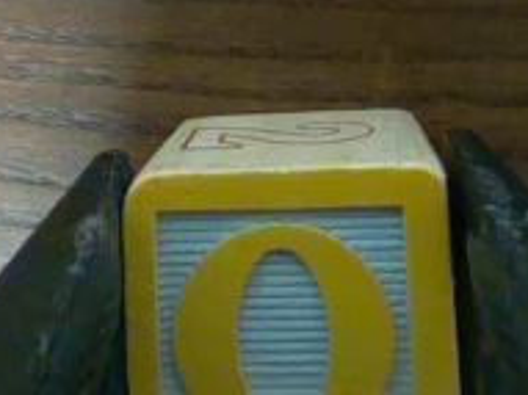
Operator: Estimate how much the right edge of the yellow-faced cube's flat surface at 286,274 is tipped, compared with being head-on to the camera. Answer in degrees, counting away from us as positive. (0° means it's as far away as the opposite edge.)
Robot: -2
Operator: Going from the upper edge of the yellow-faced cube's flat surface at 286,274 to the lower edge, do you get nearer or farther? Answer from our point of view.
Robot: farther
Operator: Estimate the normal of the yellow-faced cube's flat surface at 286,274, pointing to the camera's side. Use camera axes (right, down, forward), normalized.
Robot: [-0.05, 0.27, -0.96]
